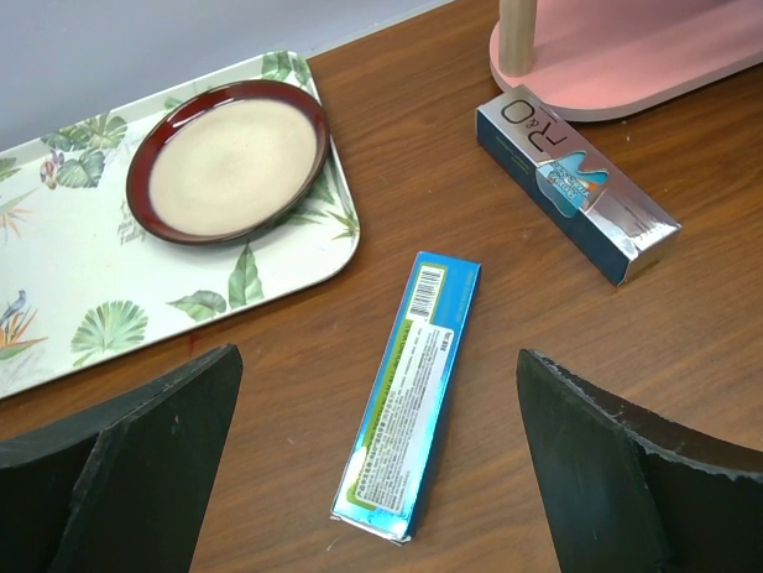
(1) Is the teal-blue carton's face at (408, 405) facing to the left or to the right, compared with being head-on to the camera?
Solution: To the left.
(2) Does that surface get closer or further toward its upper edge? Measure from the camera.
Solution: Further.
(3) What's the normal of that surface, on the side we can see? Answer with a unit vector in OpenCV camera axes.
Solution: [-0.19, -0.44, -0.88]
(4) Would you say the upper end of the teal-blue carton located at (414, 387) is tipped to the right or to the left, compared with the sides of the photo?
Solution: To the right.
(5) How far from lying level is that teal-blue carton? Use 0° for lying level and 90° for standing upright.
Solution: 0 deg.
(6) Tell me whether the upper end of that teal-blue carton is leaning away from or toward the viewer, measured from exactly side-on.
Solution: Away from the viewer.
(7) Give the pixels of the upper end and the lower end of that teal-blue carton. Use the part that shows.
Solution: (450, 255) and (374, 535)
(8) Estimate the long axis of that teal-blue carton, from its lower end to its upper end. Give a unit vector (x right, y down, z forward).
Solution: [0.29, -0.88, 0.37]
